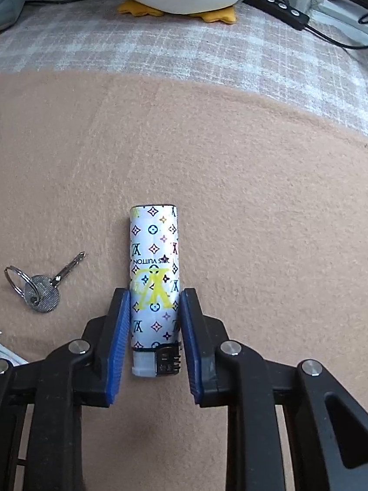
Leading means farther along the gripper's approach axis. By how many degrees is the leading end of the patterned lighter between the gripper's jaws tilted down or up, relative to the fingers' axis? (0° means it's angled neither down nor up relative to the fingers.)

61° up

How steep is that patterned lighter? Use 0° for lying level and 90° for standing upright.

0°

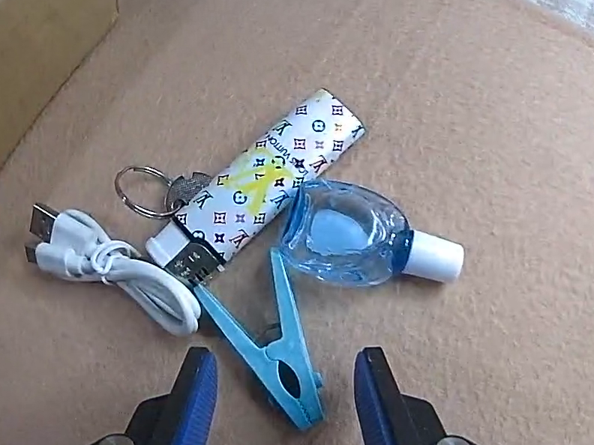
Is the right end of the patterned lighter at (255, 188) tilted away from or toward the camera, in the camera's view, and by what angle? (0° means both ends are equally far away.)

8° away

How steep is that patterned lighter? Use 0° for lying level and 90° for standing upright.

3°

